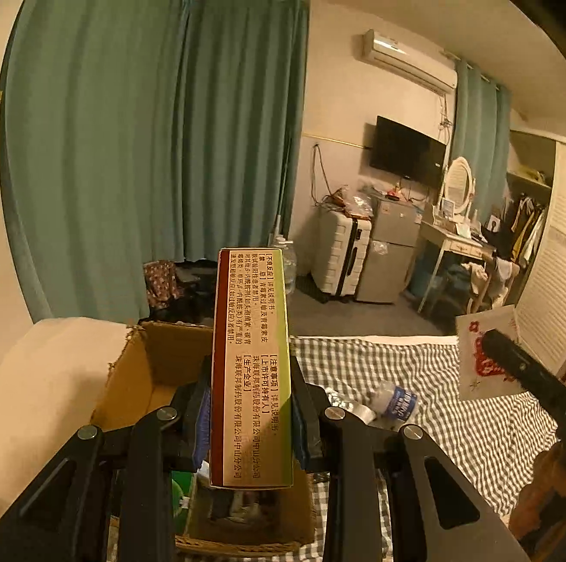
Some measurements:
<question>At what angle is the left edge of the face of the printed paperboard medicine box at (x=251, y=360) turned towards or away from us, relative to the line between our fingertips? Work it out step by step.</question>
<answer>Normal (right, down, forward): x=0.05, y=-0.55, z=-0.84
Line between the fingertips: x=0.99, y=0.01, z=0.15
Result: Away by 5°</answer>
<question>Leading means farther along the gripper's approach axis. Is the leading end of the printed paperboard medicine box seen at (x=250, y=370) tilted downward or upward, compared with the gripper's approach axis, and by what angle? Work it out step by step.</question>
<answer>Ends: upper (x=246, y=248); lower (x=254, y=490)
Axis, lower to upper (right, down, forward): x=-0.10, y=-0.84, z=0.54
Fingers: x=-0.14, y=-0.21, z=0.97
Result: Up by 45°</answer>
